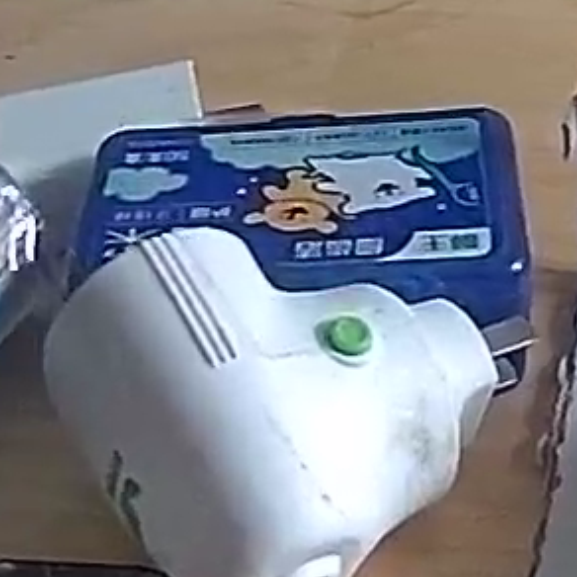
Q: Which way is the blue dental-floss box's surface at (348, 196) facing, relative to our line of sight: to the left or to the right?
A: To the left
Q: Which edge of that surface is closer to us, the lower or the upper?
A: The lower edge
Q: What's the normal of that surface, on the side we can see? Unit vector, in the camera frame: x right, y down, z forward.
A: x=-0.11, y=-0.77, z=-0.63
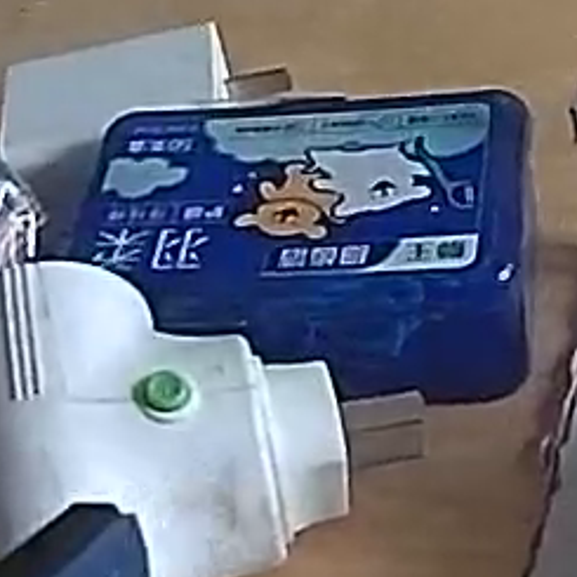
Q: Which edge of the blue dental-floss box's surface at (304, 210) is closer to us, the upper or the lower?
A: The lower edge
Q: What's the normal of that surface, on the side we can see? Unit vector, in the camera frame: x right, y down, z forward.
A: x=-0.20, y=-0.71, z=-0.67
